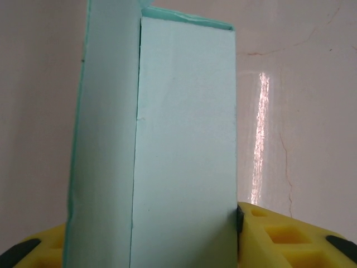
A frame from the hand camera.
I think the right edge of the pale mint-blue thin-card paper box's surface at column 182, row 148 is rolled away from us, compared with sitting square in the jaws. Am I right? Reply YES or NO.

YES

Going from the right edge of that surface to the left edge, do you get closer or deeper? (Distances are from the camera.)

Closer.

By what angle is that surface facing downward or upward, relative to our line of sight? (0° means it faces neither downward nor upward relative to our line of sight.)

Up by 5°.

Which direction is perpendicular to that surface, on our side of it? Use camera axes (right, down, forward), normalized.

[0.20, -0.15, -0.97]

